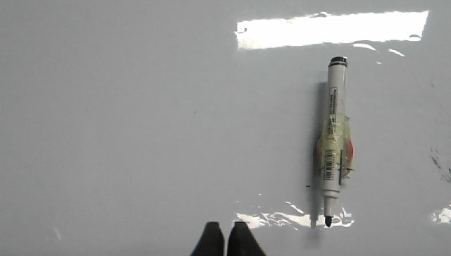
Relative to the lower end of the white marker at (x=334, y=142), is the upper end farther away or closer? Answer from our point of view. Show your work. Ends: upper (x=339, y=57); lower (x=330, y=226)
Axis, lower to upper (right, down, forward): [0.12, -0.96, 0.26]
Result: Farther away
